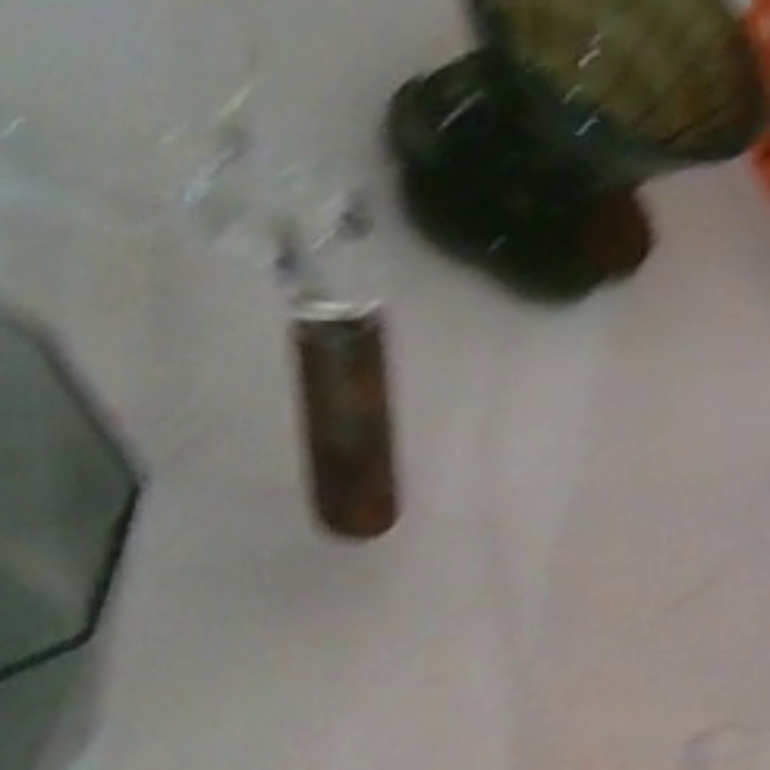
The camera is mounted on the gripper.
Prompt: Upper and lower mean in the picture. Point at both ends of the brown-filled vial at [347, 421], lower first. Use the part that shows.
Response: [361, 537] and [334, 303]

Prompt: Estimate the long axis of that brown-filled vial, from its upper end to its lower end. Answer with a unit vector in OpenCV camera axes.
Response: x=0.05, y=0.82, z=0.57

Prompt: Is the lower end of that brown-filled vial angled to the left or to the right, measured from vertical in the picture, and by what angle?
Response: 7° right

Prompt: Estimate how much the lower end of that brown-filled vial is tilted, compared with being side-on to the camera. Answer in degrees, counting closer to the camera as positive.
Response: -36

